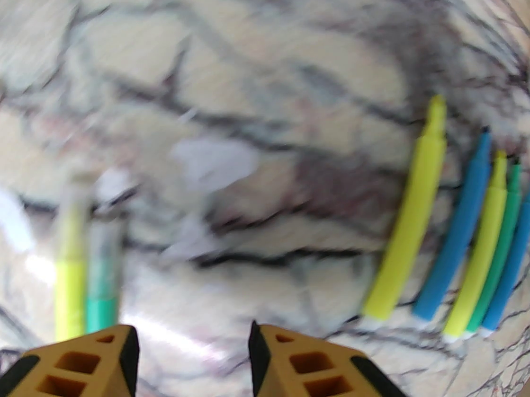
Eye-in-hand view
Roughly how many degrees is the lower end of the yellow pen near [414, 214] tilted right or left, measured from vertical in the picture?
16 deg left
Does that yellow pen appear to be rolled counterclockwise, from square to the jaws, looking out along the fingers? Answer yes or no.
No
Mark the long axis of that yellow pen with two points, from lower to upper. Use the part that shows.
[369, 327] and [437, 95]
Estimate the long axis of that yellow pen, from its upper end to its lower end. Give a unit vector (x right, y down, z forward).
[-0.33, 0.94, 0.00]
